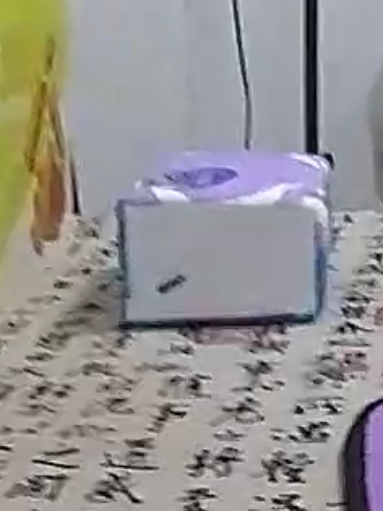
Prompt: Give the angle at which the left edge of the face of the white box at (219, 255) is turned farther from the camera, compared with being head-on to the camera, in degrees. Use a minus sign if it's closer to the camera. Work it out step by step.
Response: Normal (right, down, forward): x=-0.14, y=0.24, z=-0.96
Result: 7

